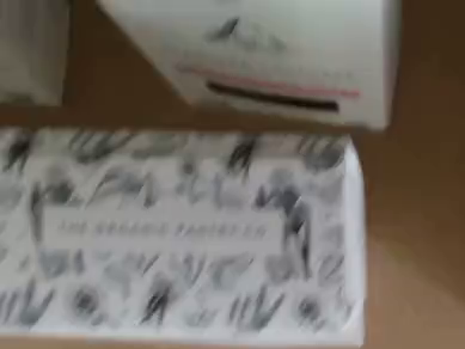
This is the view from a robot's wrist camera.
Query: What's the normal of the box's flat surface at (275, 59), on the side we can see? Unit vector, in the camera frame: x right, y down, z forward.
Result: x=-0.16, y=0.96, z=-0.22
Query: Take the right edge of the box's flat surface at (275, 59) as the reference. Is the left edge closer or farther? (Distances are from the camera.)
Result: Farther.
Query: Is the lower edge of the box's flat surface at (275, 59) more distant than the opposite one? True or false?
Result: True.
